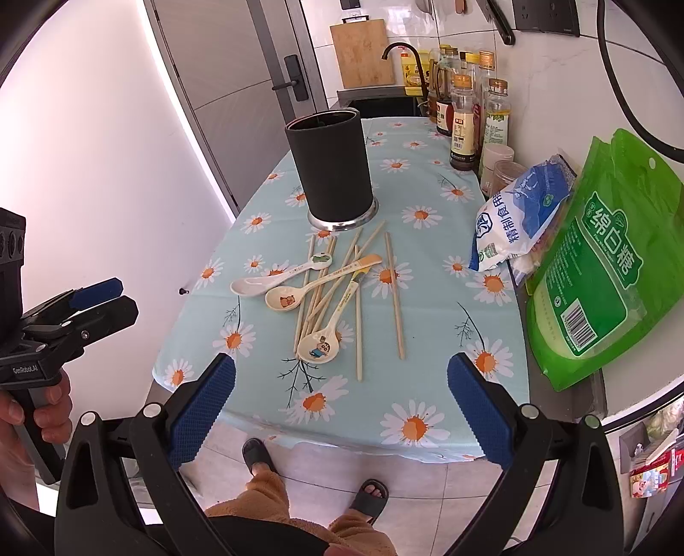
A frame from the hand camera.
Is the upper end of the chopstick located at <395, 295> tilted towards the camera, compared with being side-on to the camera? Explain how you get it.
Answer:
Ends: upper <386, 231>; lower <402, 359>
Axis, lower to upper (right, down, forward): (0.02, -0.77, 0.64)
Result: No
